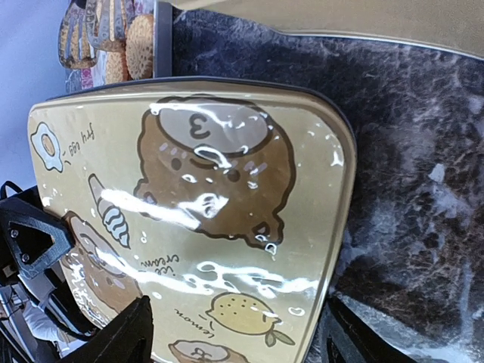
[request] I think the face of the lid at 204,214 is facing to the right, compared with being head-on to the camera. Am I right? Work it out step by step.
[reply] Normal (right, down, forward): [-0.36, 0.34, -0.87]
Result: Nope.
